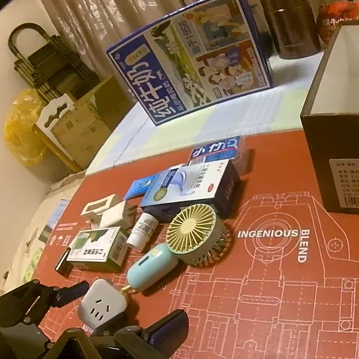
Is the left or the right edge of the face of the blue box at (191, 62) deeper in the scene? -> the left edge
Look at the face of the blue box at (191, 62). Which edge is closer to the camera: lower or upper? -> the upper edge
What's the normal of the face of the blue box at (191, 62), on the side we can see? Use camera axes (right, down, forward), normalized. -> x=-0.20, y=0.72, z=-0.67
